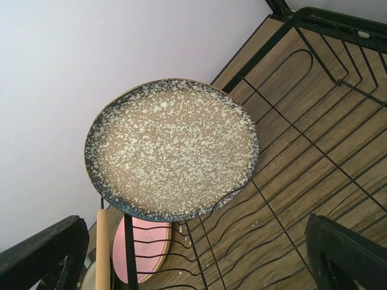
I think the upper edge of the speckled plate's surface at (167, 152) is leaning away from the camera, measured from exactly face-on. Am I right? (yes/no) No.
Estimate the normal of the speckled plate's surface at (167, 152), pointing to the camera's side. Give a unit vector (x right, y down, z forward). x=0.16, y=0.53, z=-0.83
